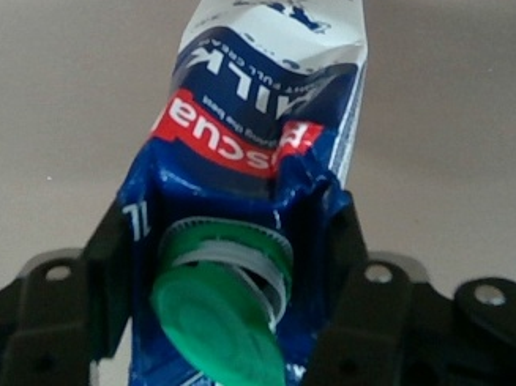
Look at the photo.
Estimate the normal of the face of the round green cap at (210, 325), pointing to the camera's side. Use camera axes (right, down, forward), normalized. x=-0.27, y=0.34, z=-0.90
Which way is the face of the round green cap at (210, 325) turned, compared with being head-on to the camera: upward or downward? Down.
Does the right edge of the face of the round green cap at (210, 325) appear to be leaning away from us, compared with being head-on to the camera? No.
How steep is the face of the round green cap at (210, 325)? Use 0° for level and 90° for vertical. 18°.
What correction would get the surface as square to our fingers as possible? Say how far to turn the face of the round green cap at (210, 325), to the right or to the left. Turn it 14° right.
